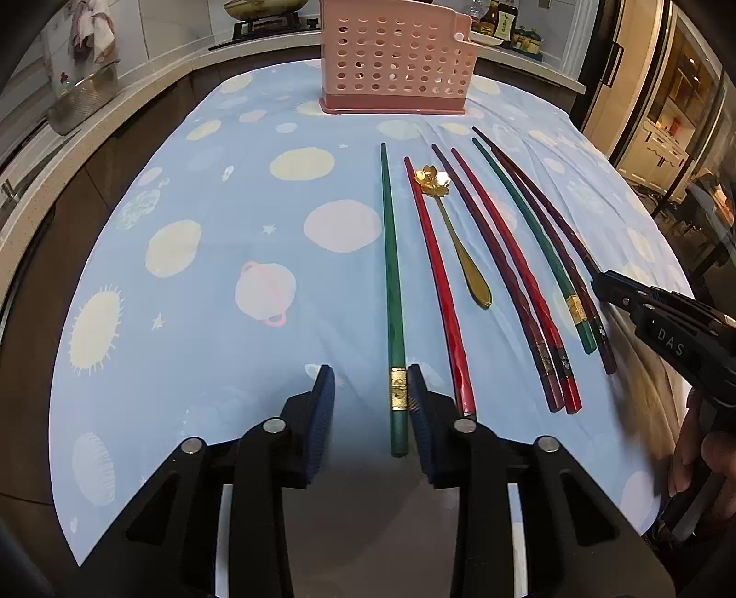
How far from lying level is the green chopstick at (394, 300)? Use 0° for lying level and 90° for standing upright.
0°
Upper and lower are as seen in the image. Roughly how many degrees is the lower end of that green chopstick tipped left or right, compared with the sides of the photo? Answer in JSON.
{"direction": "right", "degrees": 3}
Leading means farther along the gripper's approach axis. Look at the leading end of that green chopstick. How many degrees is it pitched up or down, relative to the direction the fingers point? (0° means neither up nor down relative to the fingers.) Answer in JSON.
{"direction": "up", "degrees": 44}
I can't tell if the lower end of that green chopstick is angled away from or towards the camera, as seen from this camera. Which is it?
towards
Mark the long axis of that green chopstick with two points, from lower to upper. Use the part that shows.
(399, 457) and (382, 143)
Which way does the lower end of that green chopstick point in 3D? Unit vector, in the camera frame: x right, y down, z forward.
x=0.00, y=0.86, z=-0.51
